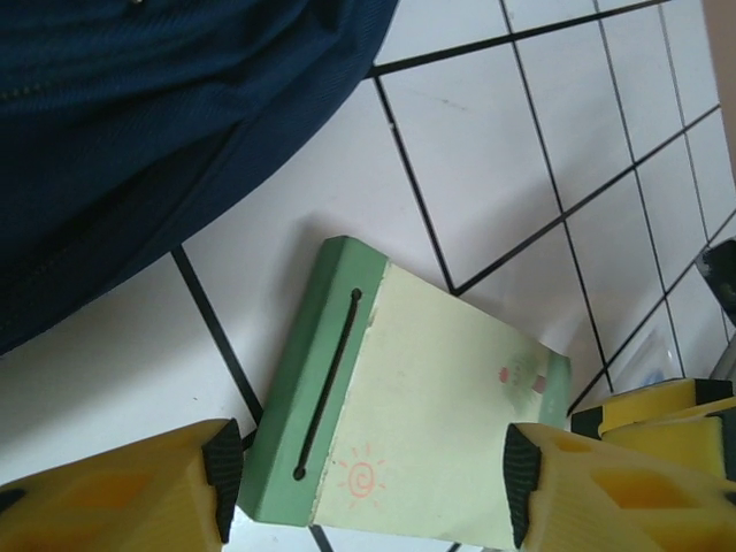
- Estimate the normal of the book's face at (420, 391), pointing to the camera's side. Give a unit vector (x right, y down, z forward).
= (0.58, -0.04, -0.81)
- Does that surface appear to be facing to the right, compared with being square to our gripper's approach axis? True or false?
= True.
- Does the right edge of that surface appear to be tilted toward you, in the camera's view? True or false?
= False.
